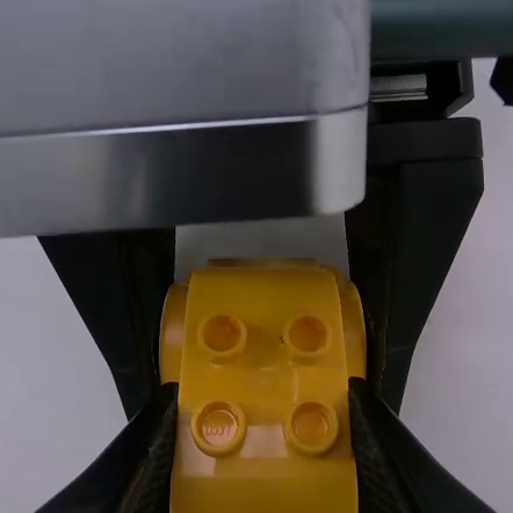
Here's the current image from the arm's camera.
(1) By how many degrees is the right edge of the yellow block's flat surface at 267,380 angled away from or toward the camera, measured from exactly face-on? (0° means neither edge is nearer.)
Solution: 1° away from the camera
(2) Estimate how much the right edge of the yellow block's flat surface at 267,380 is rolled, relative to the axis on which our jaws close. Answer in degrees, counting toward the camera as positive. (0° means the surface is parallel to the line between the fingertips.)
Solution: -1
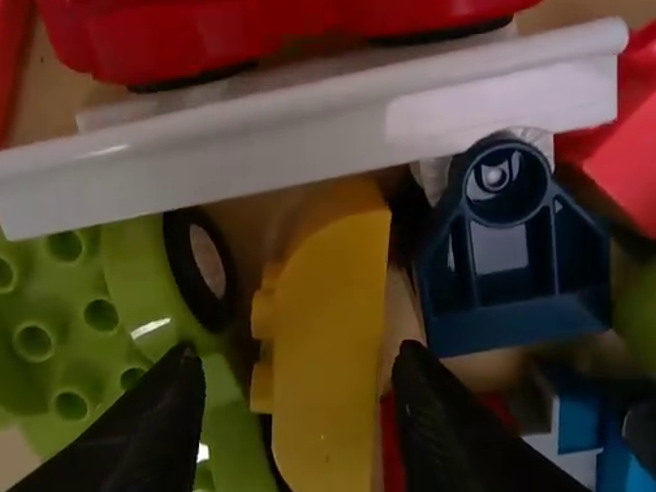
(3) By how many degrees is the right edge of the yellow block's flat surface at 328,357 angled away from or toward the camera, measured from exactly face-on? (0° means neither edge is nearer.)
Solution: 2° toward the camera
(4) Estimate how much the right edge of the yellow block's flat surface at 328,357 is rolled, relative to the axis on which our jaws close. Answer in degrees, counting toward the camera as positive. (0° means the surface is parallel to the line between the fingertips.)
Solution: 5
